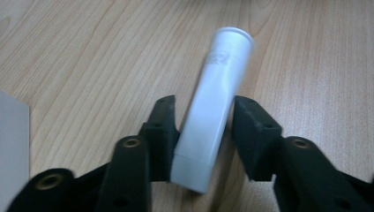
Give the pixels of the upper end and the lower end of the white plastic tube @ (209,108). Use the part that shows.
(236,27) and (183,187)
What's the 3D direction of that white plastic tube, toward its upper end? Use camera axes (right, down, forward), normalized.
x=0.33, y=-0.92, z=0.23
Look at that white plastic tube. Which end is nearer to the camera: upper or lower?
Lower.
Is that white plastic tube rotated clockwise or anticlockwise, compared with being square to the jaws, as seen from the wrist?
Clockwise.
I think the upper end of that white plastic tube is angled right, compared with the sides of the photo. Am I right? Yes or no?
Yes.
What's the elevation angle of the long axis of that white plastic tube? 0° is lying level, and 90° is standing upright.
8 deg.
